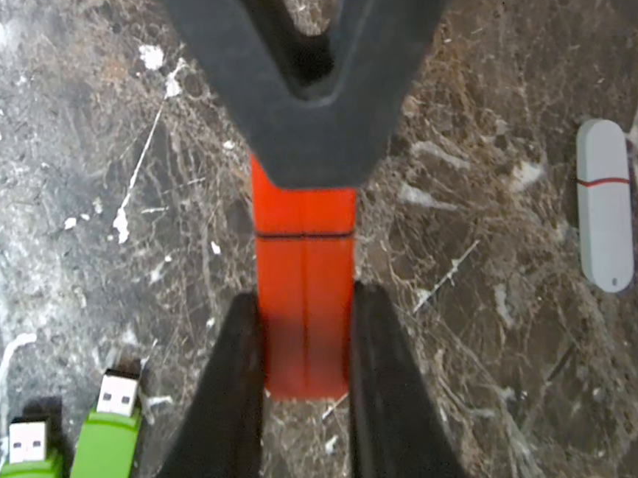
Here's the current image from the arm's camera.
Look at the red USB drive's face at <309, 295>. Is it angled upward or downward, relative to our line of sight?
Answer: down
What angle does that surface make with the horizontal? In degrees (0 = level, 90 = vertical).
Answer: 24°
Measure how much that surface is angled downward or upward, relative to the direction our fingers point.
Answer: up by 7°
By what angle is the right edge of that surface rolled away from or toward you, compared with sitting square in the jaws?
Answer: 0°
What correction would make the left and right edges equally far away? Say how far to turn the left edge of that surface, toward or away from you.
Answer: 0°
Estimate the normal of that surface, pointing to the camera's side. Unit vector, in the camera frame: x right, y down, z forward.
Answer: x=0.01, y=0.65, z=-0.76
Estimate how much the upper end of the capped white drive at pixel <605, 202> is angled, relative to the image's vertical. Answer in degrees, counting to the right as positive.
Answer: -3
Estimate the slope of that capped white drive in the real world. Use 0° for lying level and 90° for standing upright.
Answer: 1°
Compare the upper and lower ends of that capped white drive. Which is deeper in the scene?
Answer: lower
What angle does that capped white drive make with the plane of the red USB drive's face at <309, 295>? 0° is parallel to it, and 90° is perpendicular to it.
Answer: 23°
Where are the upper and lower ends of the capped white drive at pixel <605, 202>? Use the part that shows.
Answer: <600, 119> and <609, 292>
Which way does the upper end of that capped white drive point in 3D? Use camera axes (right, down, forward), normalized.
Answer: x=-0.02, y=-0.95, z=-0.30
